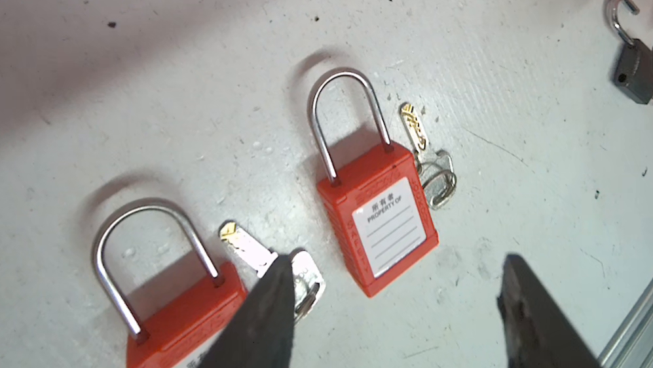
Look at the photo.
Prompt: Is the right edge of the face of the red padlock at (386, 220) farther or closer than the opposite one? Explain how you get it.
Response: Normal (right, down, forward): x=0.37, y=0.33, z=-0.87
Result: farther

